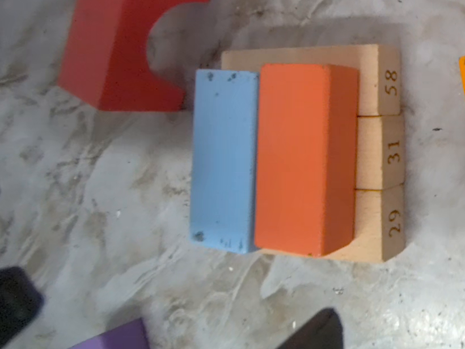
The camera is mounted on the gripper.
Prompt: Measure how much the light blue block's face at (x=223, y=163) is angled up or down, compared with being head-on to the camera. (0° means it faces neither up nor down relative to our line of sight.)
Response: down by 8°

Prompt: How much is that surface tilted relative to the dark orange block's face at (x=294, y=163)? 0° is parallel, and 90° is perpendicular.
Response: 1°

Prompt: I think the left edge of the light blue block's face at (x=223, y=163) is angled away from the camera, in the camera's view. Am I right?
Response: yes

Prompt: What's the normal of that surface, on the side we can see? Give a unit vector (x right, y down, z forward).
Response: (-0.79, 0.11, -0.60)

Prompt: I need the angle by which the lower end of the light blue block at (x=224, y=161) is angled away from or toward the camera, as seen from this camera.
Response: away by 7°

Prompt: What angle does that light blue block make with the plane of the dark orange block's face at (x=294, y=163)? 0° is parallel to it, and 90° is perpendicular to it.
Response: 1°

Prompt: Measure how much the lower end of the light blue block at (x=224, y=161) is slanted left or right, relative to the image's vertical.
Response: left by 2°

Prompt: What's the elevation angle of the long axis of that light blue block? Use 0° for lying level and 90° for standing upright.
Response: 0°

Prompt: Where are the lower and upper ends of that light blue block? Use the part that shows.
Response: (x=221, y=257) and (x=226, y=70)

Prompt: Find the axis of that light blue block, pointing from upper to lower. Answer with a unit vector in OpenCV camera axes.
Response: (0.02, 0.99, 0.15)

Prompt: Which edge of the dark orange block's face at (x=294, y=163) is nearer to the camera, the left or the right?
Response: right

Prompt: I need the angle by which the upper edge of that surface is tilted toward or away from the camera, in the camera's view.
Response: toward by 7°

